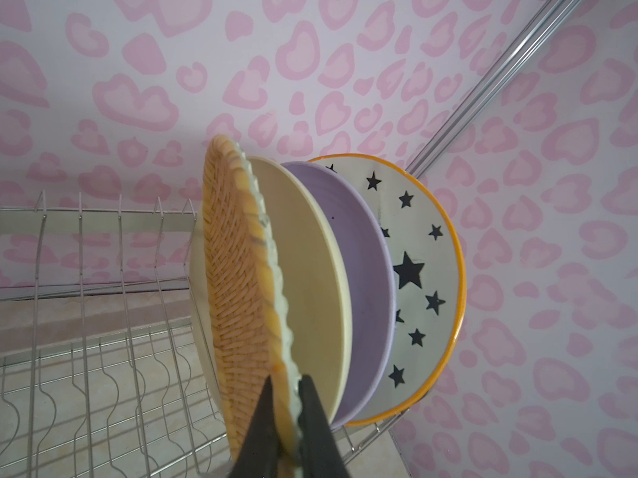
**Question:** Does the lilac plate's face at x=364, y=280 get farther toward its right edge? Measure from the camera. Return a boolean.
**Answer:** False

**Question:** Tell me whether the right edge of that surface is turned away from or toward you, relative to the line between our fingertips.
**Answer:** Toward.

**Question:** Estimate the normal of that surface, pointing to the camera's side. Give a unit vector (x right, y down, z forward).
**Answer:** (-0.55, -0.11, -0.83)

